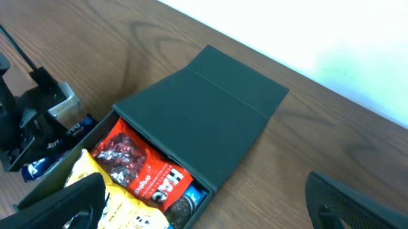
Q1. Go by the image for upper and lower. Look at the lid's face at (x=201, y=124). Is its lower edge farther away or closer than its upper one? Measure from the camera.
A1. Closer

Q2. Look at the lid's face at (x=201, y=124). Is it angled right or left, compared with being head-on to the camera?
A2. Right

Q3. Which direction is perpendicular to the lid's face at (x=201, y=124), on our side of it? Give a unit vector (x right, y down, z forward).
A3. [0.22, -0.69, -0.69]

